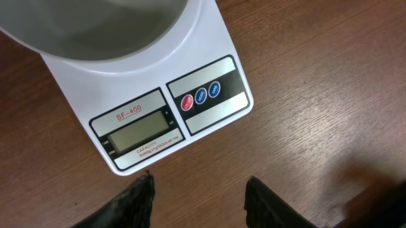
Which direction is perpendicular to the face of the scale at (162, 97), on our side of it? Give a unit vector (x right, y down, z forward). (0.24, 0.17, -0.96)
